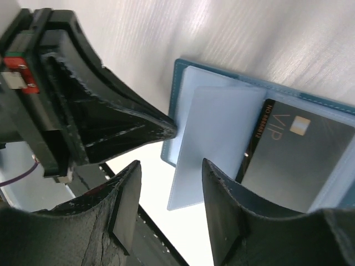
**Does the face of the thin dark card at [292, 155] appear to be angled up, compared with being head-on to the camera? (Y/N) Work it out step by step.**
Normal (right, down, forward): x=-0.60, y=0.23, z=-0.77
Result: N

